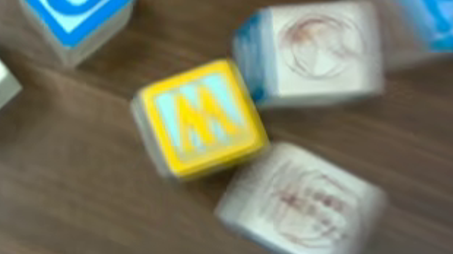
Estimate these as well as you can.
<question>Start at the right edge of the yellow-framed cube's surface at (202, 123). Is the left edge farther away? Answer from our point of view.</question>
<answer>no</answer>
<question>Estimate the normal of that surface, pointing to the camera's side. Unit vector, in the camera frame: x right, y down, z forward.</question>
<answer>(0.25, -0.11, -0.96)</answer>
